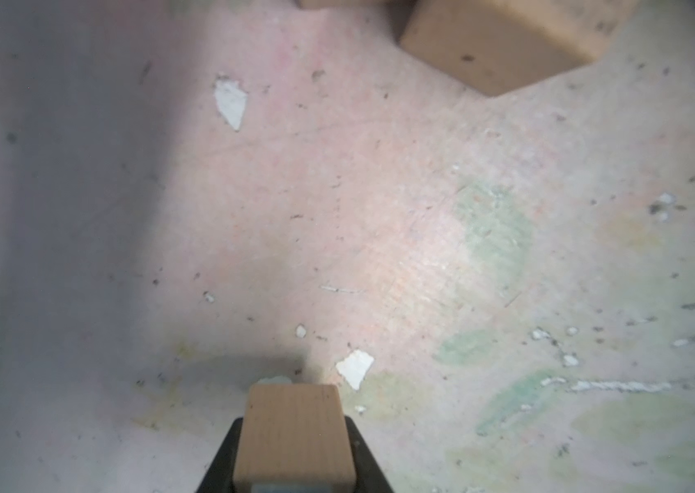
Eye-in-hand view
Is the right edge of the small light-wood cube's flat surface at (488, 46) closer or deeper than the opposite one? Closer
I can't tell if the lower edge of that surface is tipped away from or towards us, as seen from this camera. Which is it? Away
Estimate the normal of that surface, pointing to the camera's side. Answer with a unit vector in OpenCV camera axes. [-0.45, 0.88, 0.17]
